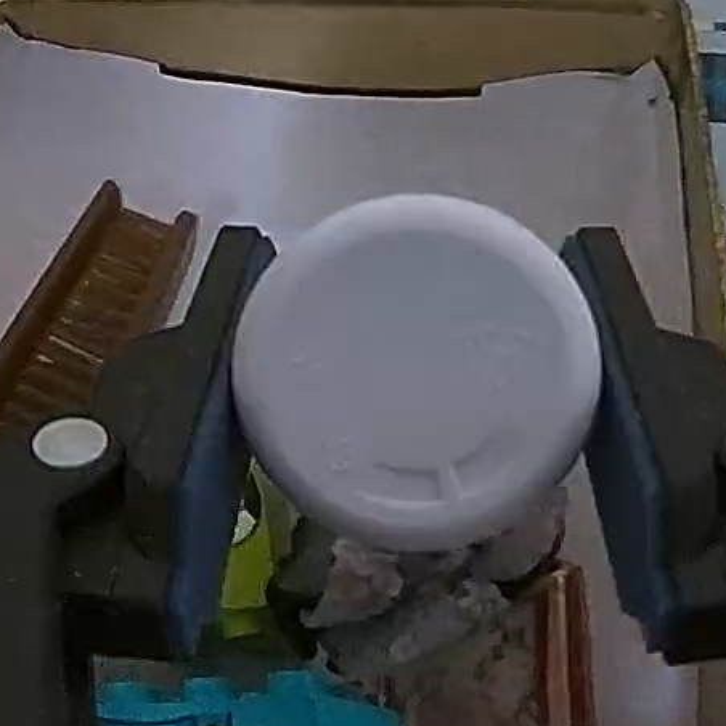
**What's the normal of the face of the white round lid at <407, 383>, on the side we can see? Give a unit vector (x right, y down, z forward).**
(-0.07, -0.06, -1.00)

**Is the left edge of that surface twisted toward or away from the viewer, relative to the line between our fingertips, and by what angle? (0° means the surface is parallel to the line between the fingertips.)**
2 degrees away.

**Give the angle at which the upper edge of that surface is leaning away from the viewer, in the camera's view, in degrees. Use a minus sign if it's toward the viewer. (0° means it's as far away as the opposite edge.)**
2

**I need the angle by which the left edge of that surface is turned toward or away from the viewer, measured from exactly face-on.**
2 degrees away.

